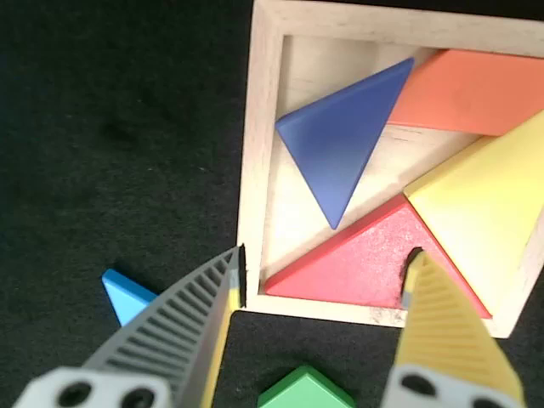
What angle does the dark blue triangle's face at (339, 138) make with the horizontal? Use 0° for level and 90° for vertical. 2 degrees
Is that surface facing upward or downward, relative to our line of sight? down
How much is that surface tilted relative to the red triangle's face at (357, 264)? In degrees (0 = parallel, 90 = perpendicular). 3 degrees
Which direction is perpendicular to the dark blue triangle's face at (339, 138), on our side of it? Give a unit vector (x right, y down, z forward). (-0.09, 0.42, -0.90)
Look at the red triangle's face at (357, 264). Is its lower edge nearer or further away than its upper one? further away
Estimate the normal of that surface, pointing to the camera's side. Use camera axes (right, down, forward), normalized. (-0.03, 0.43, -0.90)
